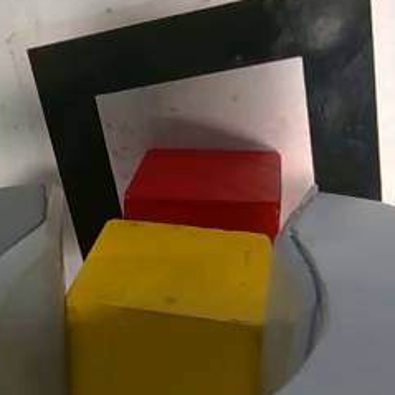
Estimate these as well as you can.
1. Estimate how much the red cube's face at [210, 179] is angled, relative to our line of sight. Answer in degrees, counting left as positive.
-6
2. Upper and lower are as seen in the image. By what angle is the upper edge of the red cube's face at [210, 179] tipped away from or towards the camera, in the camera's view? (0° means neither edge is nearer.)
67° away
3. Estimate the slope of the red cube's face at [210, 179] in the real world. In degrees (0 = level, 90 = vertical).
89°
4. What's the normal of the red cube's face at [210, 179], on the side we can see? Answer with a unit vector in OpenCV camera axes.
x=0.03, y=-0.91, z=-0.41
